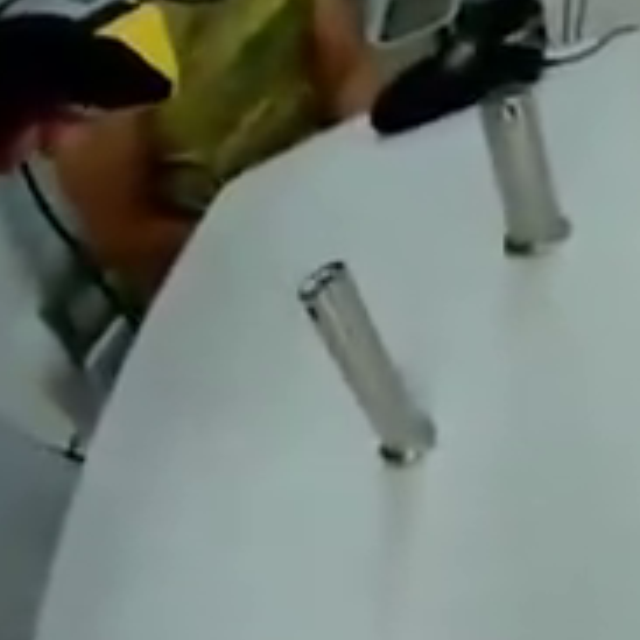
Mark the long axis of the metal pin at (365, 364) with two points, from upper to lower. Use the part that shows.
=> (315, 271) and (419, 457)
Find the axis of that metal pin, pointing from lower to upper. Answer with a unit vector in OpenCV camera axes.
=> [-0.48, -0.75, -0.45]
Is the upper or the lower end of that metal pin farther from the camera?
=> The lower end.
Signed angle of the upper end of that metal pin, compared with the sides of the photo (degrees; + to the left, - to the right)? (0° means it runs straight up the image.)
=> 29
